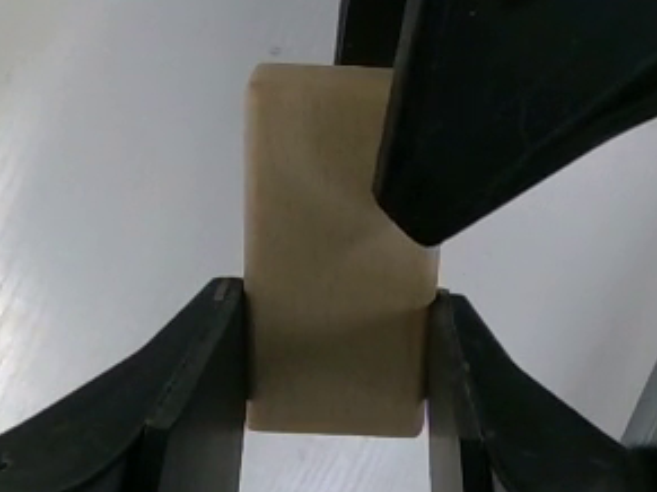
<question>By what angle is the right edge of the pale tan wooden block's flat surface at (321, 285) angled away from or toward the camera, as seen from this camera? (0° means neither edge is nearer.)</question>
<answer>0°</answer>
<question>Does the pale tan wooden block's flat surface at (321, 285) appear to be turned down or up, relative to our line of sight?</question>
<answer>Down</answer>
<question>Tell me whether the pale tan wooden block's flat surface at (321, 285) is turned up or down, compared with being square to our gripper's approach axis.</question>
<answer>Up</answer>
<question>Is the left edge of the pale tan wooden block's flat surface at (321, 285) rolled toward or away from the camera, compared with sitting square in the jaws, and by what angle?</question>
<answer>Toward by 4°</answer>
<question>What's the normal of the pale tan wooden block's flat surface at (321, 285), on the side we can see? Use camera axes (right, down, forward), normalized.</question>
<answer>x=0.01, y=0.36, z=-0.93</answer>
